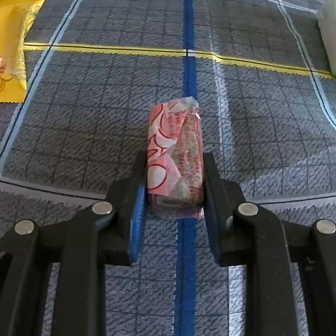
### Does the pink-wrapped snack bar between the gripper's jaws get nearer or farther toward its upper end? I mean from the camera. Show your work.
Ends: upper (173, 97); lower (176, 218)
Axis, lower to upper (right, down, forward): x=-0.01, y=-0.93, z=0.37
Result: farther

